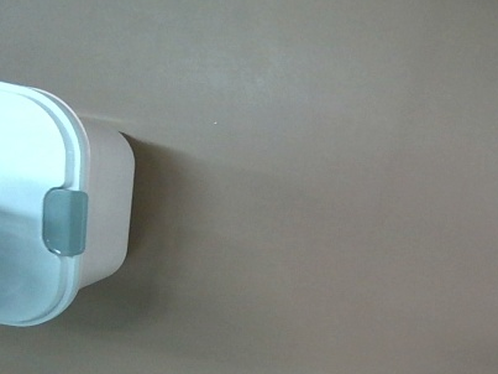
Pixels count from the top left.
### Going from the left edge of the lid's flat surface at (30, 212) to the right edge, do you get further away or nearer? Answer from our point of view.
nearer

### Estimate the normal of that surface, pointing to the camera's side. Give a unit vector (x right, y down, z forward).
[-0.31, 0.01, -0.95]

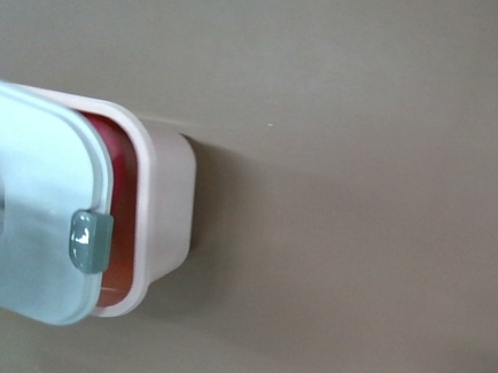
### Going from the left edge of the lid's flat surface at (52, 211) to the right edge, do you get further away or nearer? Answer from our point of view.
nearer

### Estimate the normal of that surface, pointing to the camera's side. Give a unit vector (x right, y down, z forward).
[-0.41, 0.05, -0.91]

